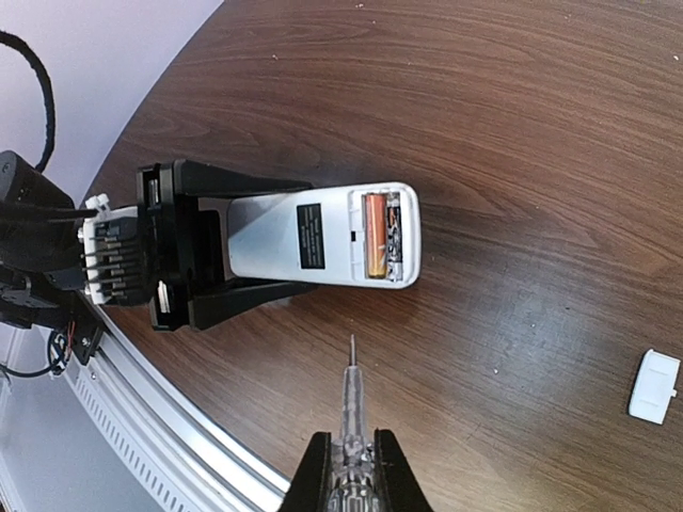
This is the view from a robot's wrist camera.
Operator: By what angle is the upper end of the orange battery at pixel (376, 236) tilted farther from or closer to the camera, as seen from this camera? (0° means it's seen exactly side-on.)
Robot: 4° closer to the camera
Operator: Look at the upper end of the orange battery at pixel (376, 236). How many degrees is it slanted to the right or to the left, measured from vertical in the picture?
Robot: 1° to the left
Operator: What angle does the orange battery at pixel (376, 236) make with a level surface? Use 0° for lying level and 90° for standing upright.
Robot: 26°
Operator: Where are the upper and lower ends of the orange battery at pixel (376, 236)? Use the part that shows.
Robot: (375, 194) and (376, 278)
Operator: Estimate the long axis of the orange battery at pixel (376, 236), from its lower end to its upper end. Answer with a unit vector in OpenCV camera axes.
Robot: [-0.02, -0.99, -0.12]
